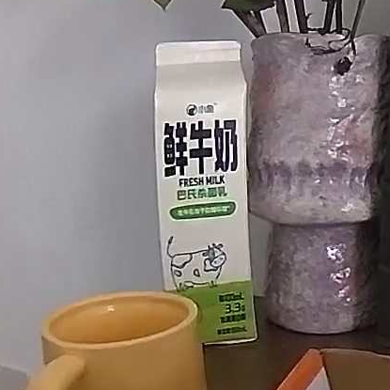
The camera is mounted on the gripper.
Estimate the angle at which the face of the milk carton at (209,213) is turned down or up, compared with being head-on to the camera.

Down by 9 degrees

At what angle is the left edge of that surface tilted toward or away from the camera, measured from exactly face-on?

Toward the camera by 6 degrees

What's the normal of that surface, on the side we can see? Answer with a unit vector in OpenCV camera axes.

(0.08, 0.12, -0.99)

